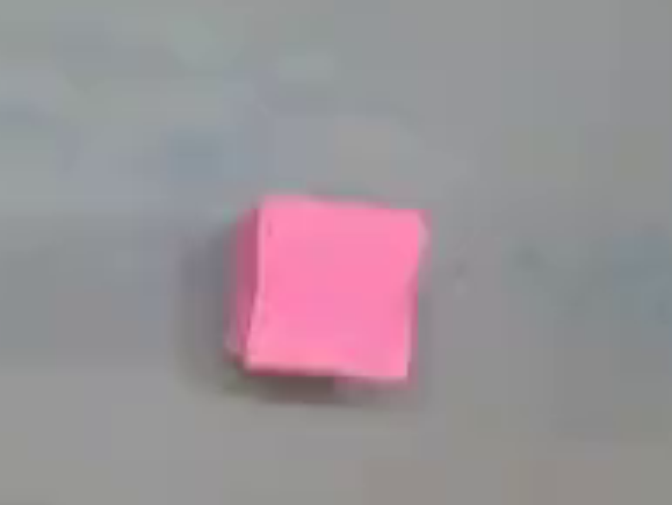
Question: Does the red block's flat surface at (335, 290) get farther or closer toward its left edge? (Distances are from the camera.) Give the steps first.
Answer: Normal (right, down, forward): x=0.22, y=-0.01, z=-0.98
Result: Closer.

